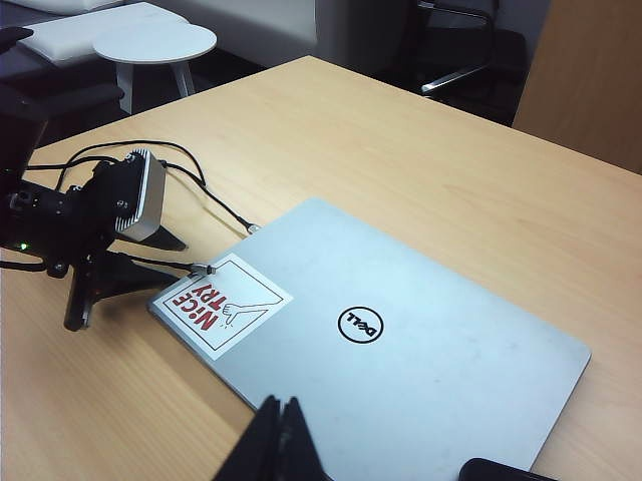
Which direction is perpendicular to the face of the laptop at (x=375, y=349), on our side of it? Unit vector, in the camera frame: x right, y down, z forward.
x=0.02, y=-0.75, z=-0.66
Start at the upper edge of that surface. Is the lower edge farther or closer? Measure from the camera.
closer
